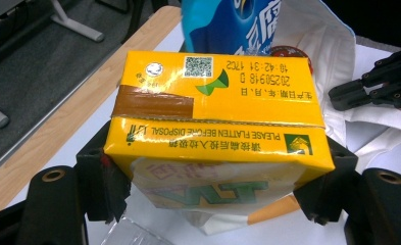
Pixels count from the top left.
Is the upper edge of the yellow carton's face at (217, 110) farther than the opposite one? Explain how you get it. Normal (right, down, forward): (0.04, -0.42, -0.91)
Result: Yes.
